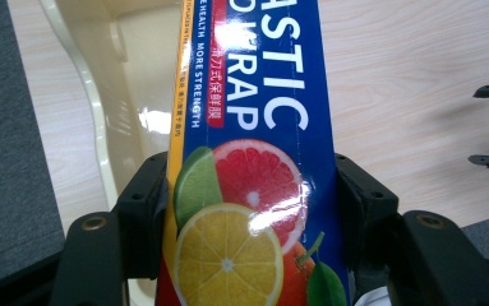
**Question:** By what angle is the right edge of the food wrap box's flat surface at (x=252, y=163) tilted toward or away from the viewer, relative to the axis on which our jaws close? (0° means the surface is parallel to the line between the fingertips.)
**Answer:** away from the viewer by 3 degrees

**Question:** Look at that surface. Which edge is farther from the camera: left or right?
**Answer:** the right edge

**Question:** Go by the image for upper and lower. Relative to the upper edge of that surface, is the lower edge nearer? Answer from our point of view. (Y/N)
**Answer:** Y

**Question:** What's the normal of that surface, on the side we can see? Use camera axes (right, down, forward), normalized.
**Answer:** [0.14, -0.33, -0.93]

